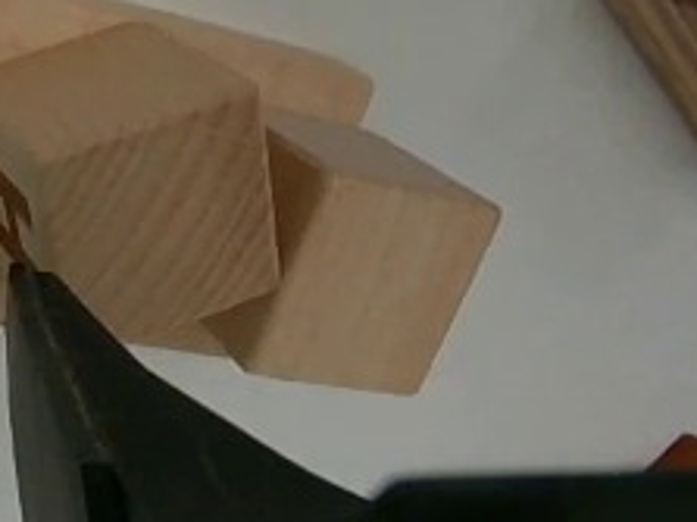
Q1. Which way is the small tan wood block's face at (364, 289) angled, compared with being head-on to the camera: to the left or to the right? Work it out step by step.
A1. Normal (right, down, forward): x=0.55, y=0.42, z=-0.72
Result: right

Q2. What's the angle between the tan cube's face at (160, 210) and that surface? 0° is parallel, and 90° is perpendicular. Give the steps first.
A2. Normal (right, down, forward): x=0.58, y=0.40, z=-0.71
Other normal: x=0.55, y=0.42, z=-0.72
Result: 2°

